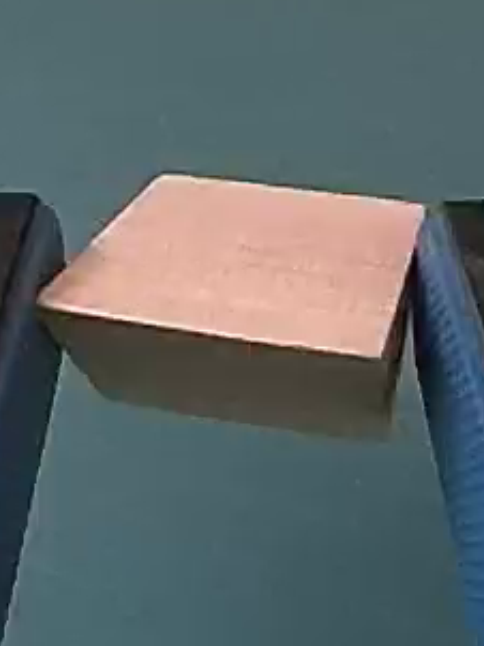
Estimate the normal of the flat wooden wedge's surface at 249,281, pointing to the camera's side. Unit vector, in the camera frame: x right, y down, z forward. [-0.05, -0.72, -0.69]
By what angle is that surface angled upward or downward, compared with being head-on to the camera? up by 48 degrees
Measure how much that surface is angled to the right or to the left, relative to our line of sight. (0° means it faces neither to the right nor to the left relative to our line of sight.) left by 4 degrees
